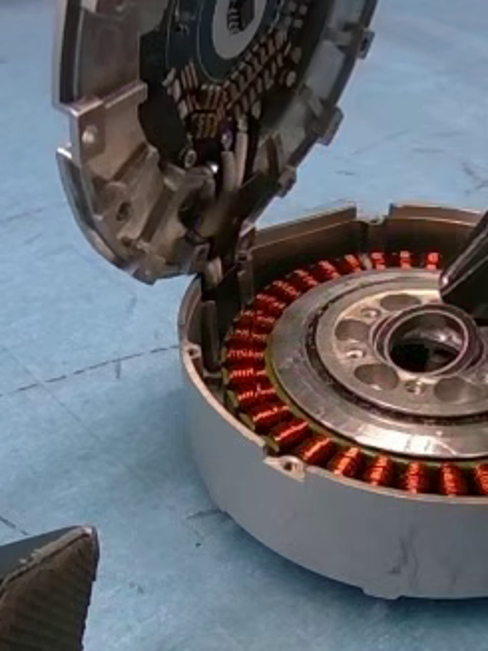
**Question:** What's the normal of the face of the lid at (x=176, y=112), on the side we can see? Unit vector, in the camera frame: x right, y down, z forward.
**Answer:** x=0.86, y=0.32, z=-0.39

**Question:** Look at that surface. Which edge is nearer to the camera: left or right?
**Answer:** Left

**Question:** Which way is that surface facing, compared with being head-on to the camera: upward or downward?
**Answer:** Down

